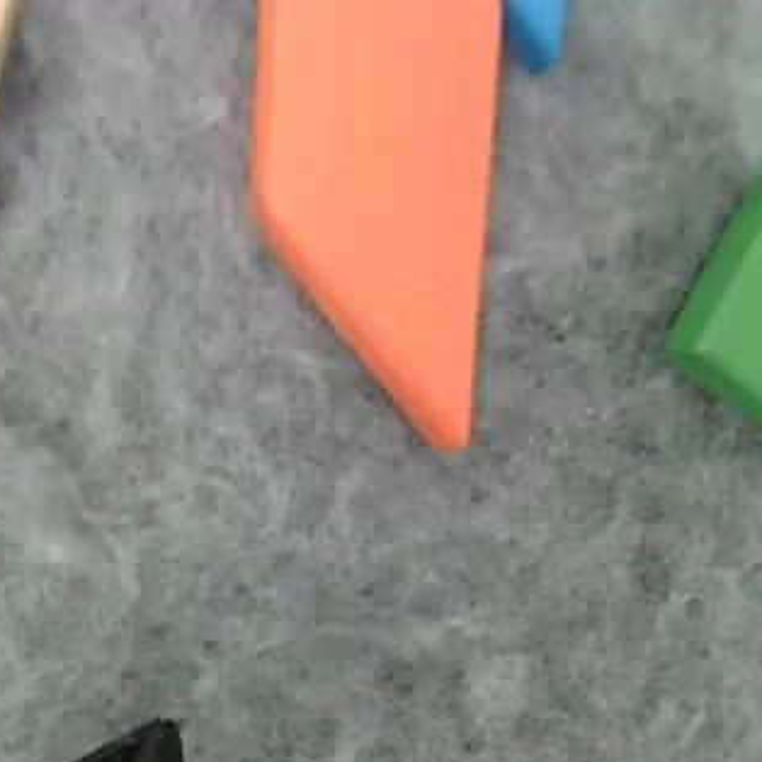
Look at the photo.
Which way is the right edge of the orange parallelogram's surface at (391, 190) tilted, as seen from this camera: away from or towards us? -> away
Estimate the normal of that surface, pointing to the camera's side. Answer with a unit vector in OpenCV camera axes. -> (0.33, -0.06, -0.94)
